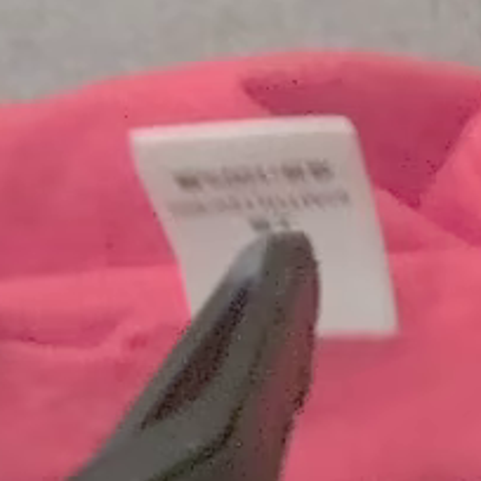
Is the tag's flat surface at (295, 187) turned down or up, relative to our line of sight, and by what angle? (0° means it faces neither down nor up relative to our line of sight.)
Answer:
down by 41 deg
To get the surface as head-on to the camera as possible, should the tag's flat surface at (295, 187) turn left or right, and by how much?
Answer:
turn it right by 12 deg
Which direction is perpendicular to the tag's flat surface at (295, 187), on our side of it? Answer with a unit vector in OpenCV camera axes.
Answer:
x=-0.19, y=0.68, z=-0.71
